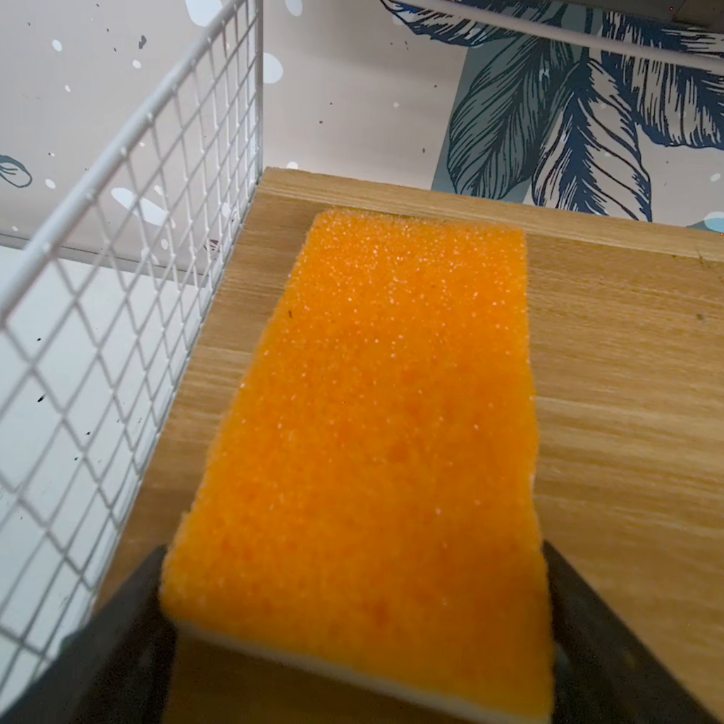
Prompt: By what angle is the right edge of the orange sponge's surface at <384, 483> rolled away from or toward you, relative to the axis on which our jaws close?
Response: 2 deg away

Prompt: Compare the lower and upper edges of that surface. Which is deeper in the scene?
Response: Upper

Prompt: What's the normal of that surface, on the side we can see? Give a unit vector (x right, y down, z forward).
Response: (0.05, -0.66, -0.75)

